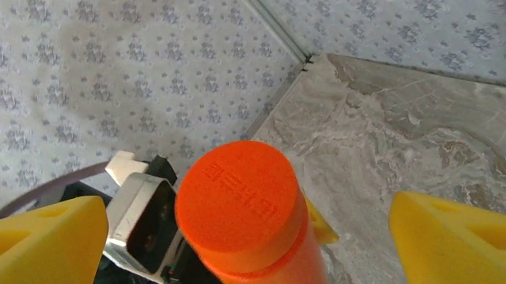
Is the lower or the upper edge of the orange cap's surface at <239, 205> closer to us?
Lower
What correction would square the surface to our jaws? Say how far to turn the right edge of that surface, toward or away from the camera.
Turn it away from the camera by 11 deg
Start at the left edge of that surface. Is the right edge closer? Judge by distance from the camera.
Yes
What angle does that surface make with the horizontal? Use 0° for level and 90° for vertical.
27 deg
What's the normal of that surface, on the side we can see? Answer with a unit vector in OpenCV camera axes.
x=-0.19, y=-0.58, z=-0.79
